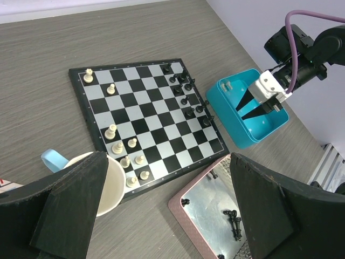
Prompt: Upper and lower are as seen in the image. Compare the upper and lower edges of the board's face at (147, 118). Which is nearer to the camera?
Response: lower

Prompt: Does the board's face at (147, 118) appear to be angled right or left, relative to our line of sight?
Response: right

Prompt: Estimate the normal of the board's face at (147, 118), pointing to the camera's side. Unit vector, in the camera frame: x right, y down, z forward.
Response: x=0.41, y=-0.39, z=-0.82

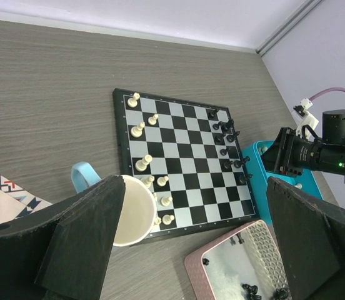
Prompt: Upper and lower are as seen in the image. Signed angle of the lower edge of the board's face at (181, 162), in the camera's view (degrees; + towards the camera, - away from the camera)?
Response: 25

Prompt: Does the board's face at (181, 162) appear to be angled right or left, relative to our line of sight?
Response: right

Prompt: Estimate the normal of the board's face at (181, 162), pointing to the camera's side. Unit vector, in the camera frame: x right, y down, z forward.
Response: x=0.46, y=-0.40, z=-0.79

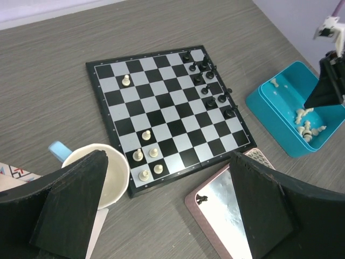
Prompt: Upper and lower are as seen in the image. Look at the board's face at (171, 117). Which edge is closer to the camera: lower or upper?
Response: lower

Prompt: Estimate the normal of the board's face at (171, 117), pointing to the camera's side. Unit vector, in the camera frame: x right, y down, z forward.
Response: x=0.25, y=-0.38, z=-0.89

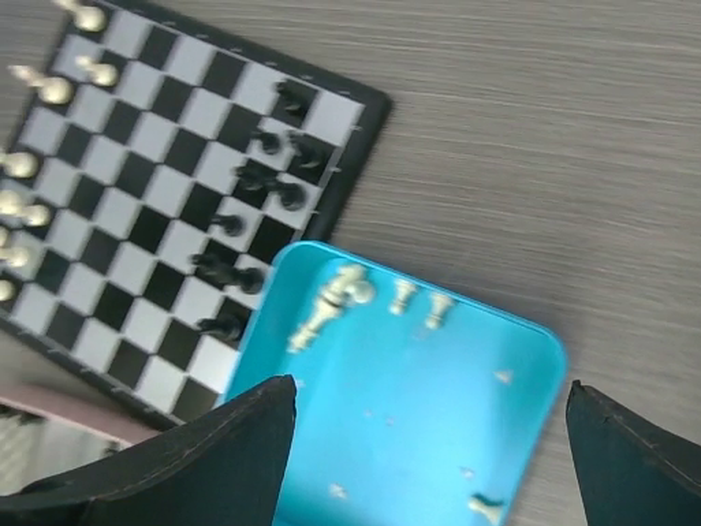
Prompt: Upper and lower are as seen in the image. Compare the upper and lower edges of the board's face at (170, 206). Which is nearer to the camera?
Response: lower

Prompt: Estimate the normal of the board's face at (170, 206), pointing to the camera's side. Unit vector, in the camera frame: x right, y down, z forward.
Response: x=-0.36, y=-0.19, z=-0.91

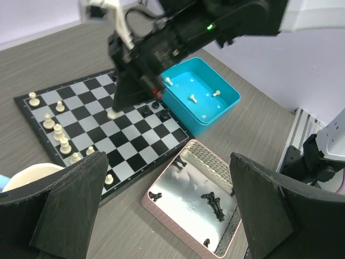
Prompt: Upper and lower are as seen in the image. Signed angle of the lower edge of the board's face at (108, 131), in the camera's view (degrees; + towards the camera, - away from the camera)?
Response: 32

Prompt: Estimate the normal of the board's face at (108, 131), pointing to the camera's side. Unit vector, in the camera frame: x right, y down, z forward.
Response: x=0.31, y=-0.54, z=-0.78

